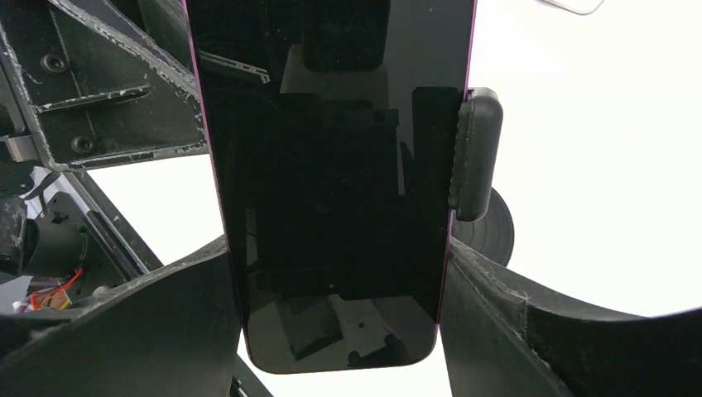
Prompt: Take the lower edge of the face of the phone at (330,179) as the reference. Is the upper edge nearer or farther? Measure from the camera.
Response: nearer

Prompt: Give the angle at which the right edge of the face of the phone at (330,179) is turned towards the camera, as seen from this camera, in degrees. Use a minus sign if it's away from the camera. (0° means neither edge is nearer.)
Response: 0

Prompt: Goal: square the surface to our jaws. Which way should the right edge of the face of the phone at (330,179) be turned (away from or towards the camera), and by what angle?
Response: turn it towards the camera by 3°

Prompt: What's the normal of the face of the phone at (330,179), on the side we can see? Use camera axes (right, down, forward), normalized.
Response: (0.06, 0.40, -0.91)

